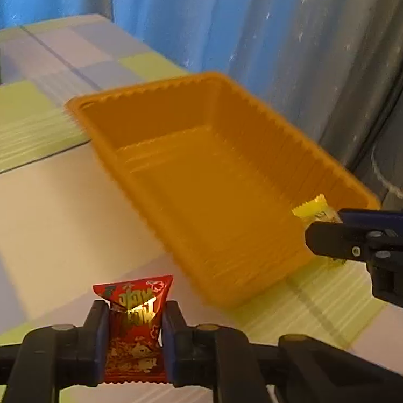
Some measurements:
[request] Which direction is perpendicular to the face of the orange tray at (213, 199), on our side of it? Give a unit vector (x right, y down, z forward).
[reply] x=0.22, y=-0.69, z=-0.69
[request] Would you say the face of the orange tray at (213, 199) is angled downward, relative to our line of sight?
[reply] No.
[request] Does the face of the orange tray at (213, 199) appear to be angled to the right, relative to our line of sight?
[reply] Yes.
